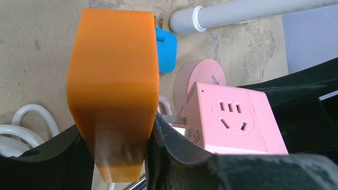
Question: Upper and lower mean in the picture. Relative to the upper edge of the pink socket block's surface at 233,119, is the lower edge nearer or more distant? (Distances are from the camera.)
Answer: Nearer

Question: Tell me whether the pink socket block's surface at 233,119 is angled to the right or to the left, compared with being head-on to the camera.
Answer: Right

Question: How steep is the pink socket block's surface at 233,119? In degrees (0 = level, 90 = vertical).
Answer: 50 degrees

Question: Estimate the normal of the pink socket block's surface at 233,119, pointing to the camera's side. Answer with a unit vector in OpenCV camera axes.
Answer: x=0.23, y=-0.56, z=-0.79

